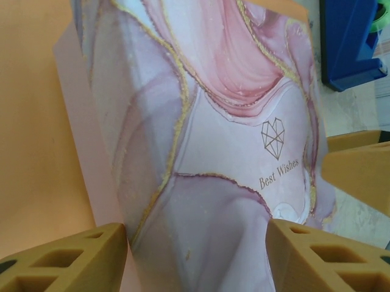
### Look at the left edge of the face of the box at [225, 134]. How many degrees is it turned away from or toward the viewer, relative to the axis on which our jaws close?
40° toward

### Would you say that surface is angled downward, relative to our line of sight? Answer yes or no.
no

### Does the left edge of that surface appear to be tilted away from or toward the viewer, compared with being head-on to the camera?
toward

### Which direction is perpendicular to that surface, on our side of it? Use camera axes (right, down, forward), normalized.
[0.65, -0.11, -0.76]

